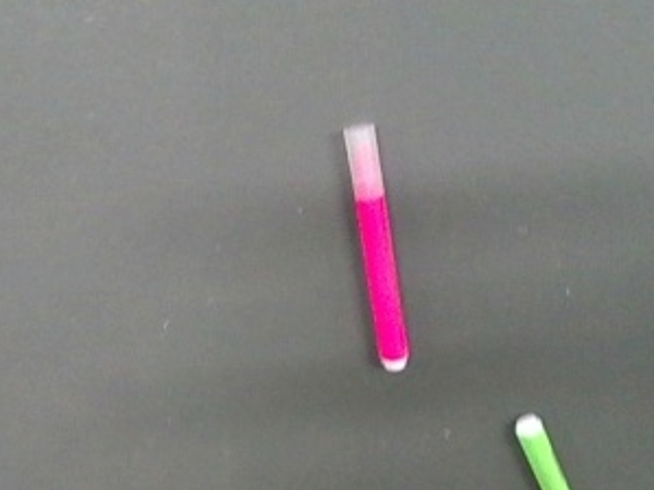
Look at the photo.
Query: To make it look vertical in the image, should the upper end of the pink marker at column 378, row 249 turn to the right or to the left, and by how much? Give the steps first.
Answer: Ends: upper column 358, row 124; lower column 397, row 371
Result: Turn it 9 degrees right
